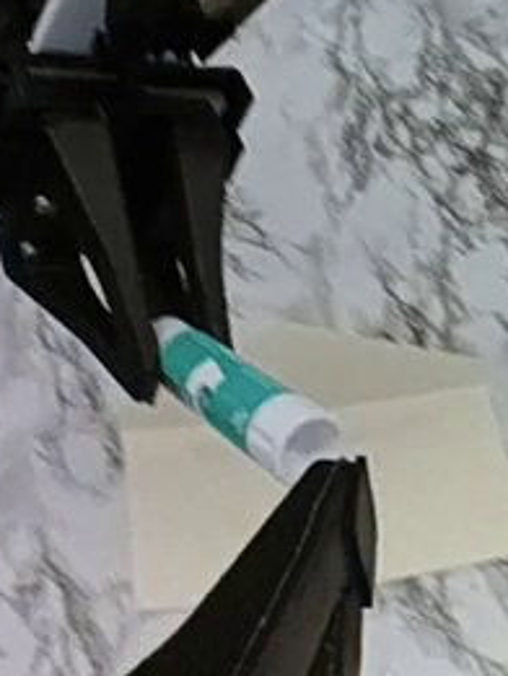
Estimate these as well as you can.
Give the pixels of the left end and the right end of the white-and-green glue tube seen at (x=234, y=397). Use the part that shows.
(x=150, y=327) and (x=322, y=464)
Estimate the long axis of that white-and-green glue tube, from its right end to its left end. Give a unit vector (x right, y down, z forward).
[-0.51, -0.34, 0.79]
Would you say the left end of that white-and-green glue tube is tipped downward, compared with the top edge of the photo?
no
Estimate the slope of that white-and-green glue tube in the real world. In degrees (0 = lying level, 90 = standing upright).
26 deg
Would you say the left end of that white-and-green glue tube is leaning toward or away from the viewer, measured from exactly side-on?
away
